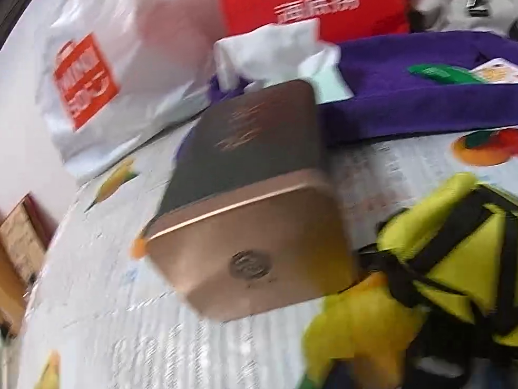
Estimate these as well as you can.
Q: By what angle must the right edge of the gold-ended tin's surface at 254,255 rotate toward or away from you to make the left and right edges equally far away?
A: turn it 1 degree away from me
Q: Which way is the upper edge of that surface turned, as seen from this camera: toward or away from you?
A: toward me
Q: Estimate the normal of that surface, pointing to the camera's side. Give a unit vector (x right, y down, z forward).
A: [-0.04, 0.57, -0.82]
